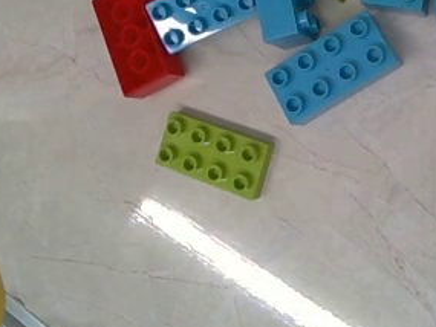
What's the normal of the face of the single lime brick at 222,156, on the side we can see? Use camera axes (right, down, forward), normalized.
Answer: (-0.43, 0.01, -0.90)
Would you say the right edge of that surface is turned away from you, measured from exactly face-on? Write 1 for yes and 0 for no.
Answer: 0
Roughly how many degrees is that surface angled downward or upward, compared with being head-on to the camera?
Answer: 0°
